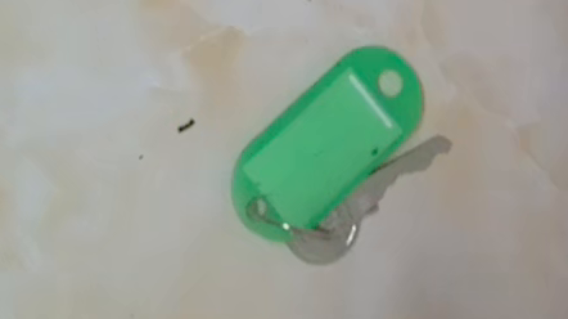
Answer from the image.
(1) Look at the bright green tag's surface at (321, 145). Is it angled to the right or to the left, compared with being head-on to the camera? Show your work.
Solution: Normal (right, down, forward): (0.15, -0.03, -0.99)
Result: to the right
